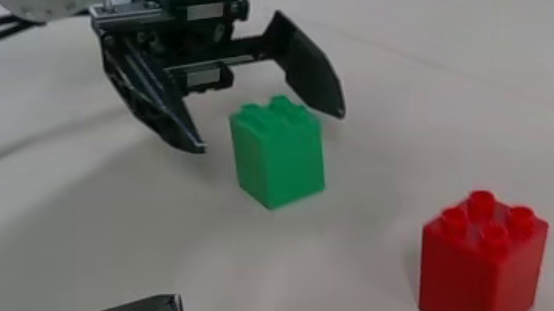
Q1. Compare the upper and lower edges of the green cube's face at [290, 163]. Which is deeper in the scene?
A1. The lower edge

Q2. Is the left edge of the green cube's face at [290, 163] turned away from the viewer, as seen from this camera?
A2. No

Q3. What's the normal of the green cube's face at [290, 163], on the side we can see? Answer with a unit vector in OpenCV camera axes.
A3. (0.51, 0.34, -0.79)

